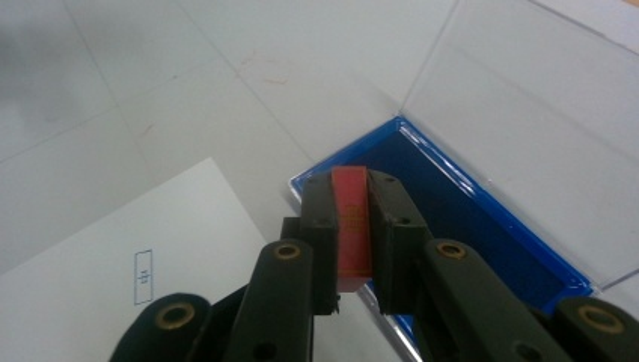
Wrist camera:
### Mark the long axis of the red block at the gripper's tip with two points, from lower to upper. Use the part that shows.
(359,291) and (347,166)

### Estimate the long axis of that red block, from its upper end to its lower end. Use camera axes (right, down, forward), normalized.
x=0.03, y=0.86, z=-0.51

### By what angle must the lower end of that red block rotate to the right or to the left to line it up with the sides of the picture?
turn it 5° left

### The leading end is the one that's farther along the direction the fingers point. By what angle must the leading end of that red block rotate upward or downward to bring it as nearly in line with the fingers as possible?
turn it 41° down

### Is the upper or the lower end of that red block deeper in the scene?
upper

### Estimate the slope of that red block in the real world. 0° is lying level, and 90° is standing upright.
0°

